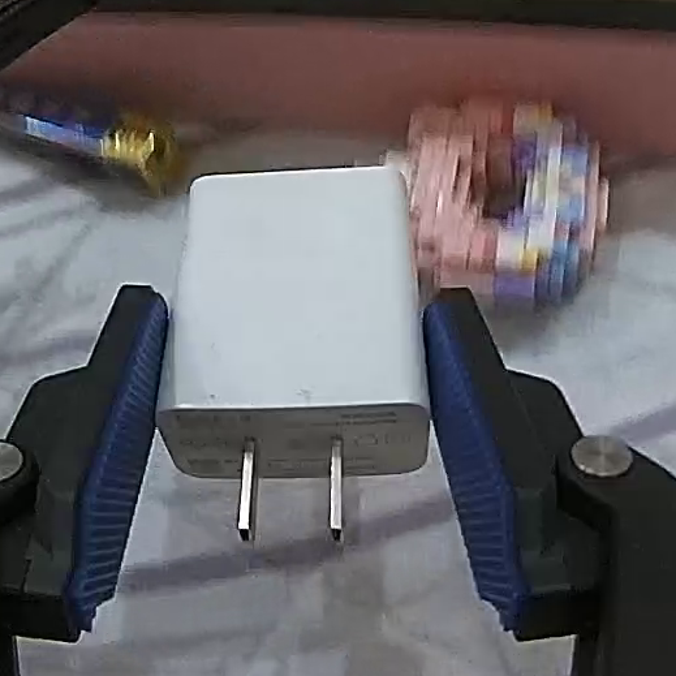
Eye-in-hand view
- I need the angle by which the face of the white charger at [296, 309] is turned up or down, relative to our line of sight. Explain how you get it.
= Normal (right, down, forward): [-0.07, -0.58, -0.81]
Result: 38 degrees up
